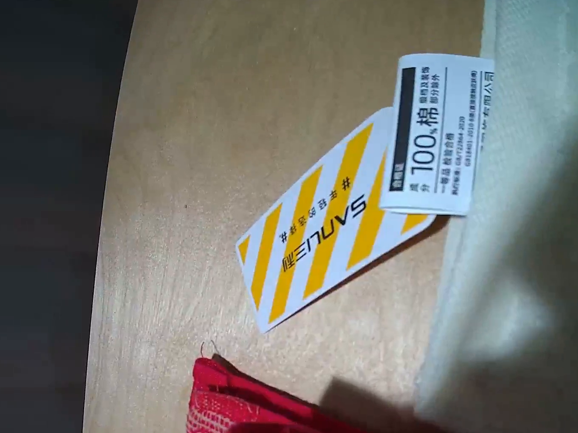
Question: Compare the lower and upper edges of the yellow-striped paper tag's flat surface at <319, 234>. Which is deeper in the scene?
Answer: Upper

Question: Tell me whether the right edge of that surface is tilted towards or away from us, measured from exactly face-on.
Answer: Towards

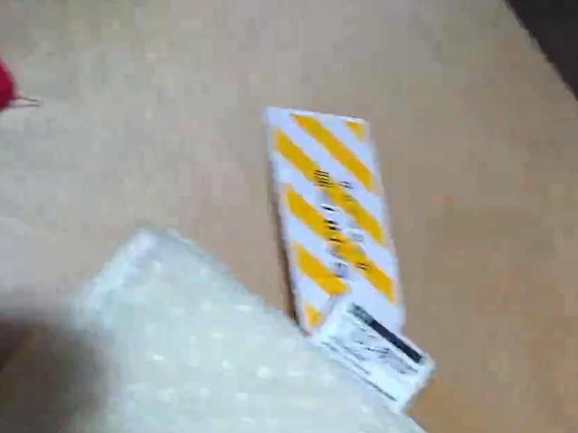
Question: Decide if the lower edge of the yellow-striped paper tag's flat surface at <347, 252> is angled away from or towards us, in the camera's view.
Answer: Towards

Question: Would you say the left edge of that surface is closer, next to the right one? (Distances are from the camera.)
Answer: Yep

